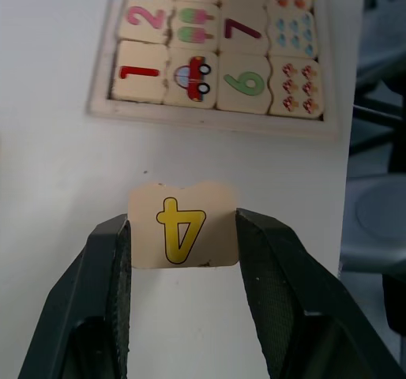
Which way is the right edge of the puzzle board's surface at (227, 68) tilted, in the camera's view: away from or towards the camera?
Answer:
away
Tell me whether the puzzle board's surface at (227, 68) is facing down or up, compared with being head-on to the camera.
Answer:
up
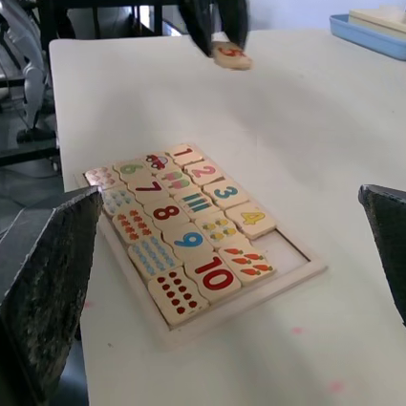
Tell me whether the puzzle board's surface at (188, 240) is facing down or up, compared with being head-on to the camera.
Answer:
up
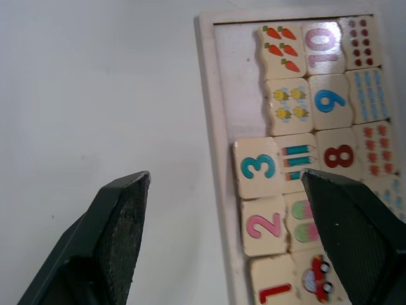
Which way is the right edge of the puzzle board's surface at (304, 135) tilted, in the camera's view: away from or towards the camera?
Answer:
away
